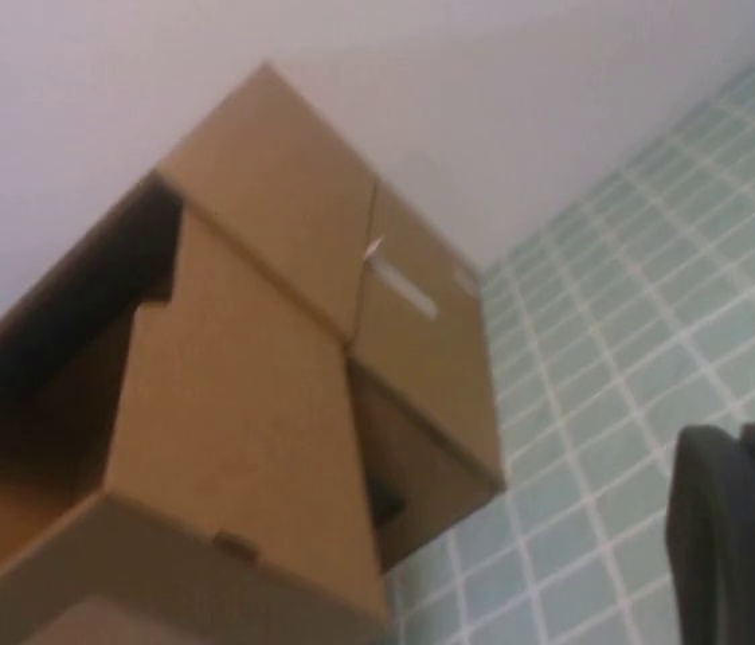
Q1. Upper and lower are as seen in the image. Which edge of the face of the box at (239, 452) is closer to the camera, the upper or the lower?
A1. lower

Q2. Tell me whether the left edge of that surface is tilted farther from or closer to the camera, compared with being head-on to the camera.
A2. closer

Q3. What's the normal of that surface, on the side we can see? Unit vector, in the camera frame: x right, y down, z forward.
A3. [0.75, -0.59, -0.32]

